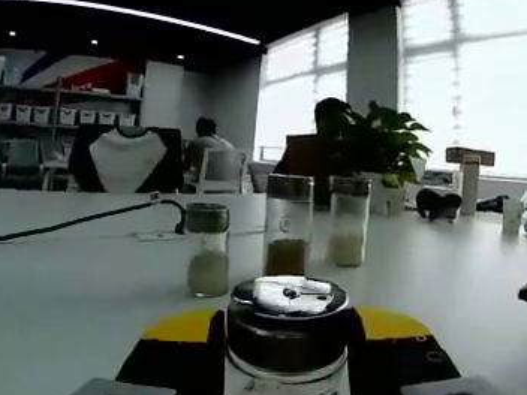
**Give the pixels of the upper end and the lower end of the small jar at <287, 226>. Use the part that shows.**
<290, 175> and <285, 276>

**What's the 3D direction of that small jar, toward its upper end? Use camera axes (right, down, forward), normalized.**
[0.05, -0.99, -0.11]

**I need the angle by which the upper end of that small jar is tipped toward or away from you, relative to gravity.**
0°.

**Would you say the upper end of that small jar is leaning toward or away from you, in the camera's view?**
Toward me.

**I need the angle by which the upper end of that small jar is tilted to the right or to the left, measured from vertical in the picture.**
3° to the right.

